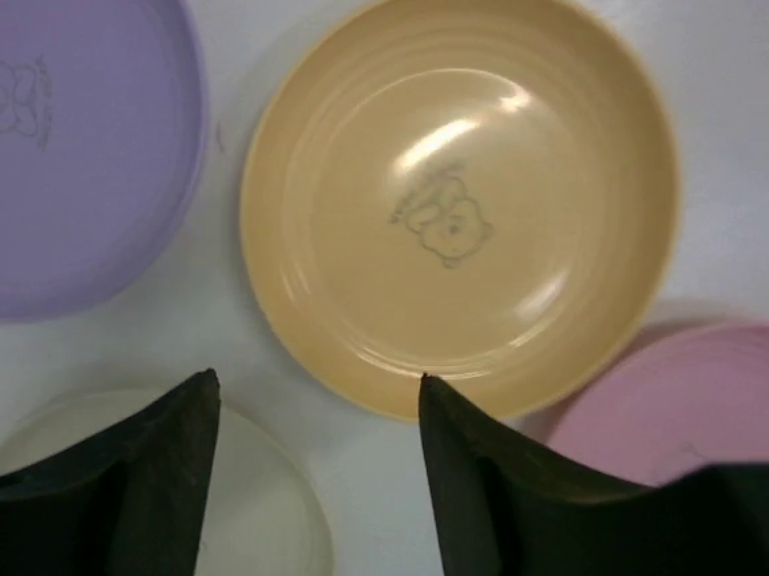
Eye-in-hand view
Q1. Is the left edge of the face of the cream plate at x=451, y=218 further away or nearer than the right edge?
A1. nearer

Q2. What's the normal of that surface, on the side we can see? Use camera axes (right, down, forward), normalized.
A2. (0.10, 0.18, -0.98)

